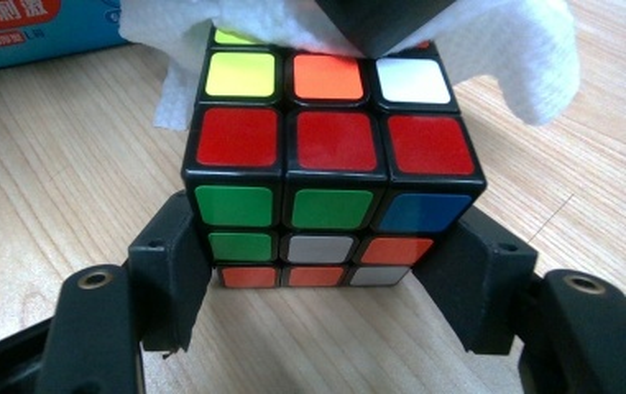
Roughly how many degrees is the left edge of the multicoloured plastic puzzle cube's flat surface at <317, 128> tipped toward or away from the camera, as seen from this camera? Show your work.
Normal (right, down, forward): (0.12, -0.51, -0.85)
Result: toward by 10°
